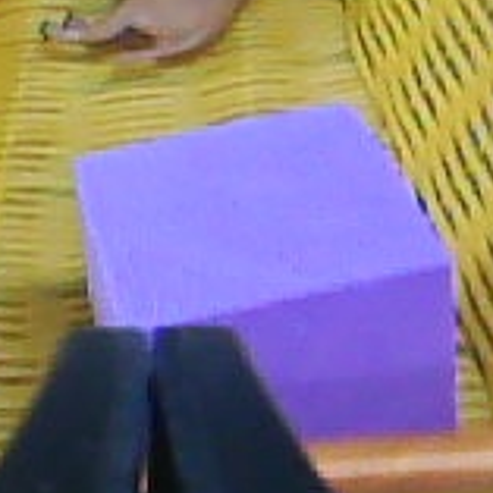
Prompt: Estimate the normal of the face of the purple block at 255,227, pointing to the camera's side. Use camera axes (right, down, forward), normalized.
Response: x=-0.04, y=-0.79, z=-0.61

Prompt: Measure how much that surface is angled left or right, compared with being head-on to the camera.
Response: left by 4°

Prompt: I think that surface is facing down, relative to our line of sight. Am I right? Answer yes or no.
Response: no

